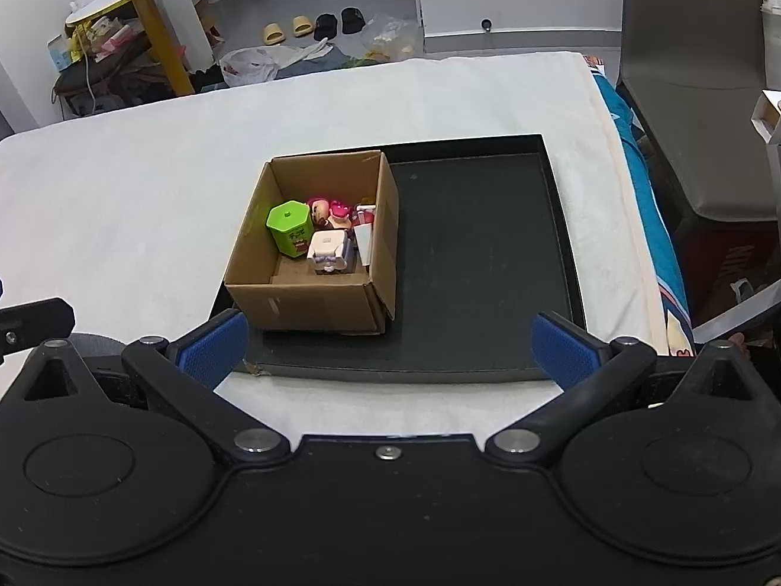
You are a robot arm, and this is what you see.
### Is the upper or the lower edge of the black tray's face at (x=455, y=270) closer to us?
Lower

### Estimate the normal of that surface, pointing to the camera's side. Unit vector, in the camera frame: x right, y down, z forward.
(-0.15, -0.52, -0.84)

